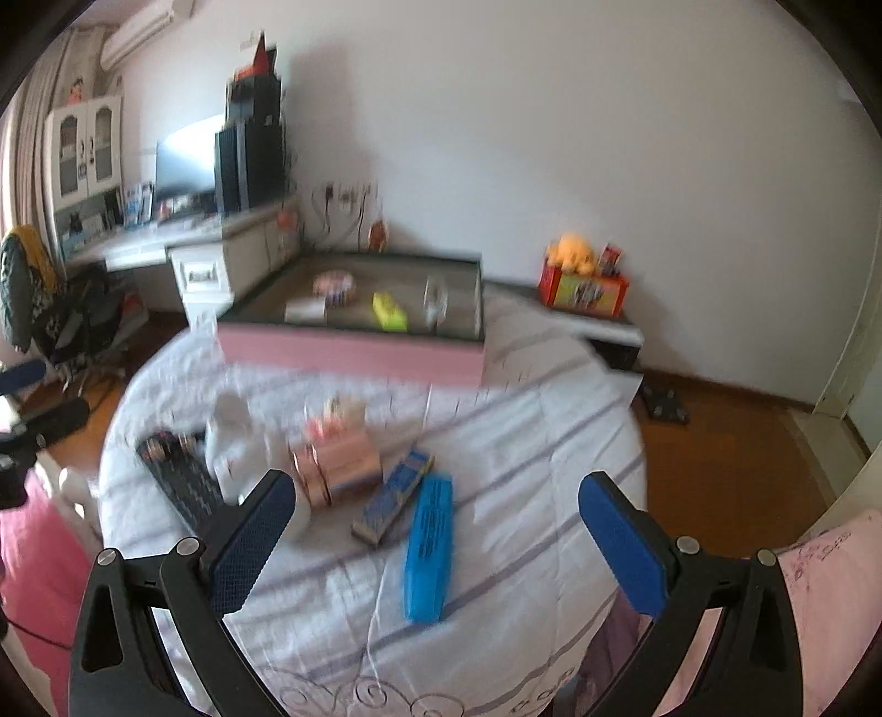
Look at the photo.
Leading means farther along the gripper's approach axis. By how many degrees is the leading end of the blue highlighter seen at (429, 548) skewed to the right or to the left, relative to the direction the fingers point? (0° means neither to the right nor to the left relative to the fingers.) 6° to the right
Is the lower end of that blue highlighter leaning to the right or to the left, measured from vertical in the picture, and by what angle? 7° to the left
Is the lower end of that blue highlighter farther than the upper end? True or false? false
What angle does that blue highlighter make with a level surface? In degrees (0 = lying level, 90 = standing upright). 1°
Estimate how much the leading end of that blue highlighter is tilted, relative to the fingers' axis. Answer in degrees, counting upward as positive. 21
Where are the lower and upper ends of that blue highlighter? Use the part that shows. (420, 622) and (438, 473)
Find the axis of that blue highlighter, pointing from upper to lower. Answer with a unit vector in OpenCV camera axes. x=-0.08, y=0.54, z=-0.84
